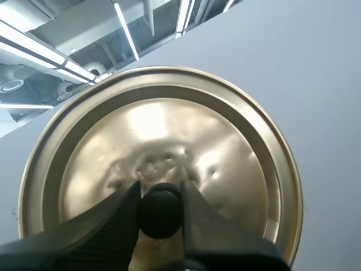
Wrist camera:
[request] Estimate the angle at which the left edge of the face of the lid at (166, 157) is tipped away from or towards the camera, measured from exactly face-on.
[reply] Away by 5 degrees
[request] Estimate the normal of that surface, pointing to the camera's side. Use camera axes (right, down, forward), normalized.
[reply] x=-0.03, y=-0.12, z=-0.99
